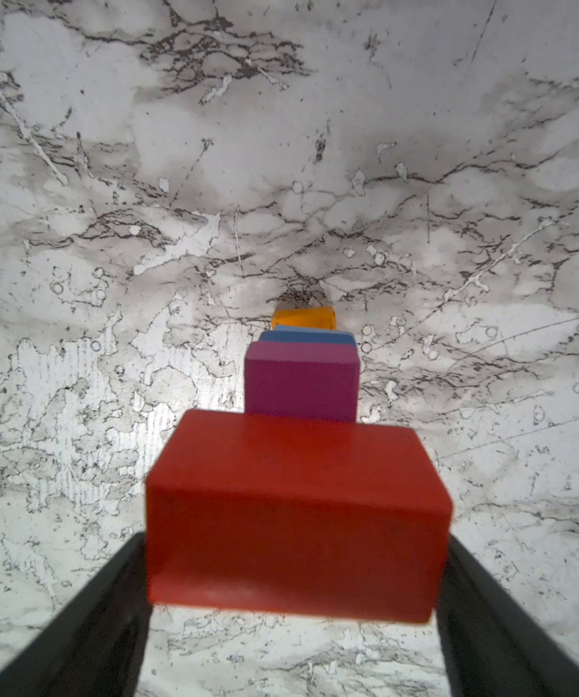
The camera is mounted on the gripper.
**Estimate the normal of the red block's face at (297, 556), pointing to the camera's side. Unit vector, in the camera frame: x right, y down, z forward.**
x=-0.04, y=0.29, z=-0.96

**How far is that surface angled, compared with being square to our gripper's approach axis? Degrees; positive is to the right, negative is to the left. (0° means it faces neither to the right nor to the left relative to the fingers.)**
-2

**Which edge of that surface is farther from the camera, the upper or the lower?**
Lower

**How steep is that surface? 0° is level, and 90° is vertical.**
2°

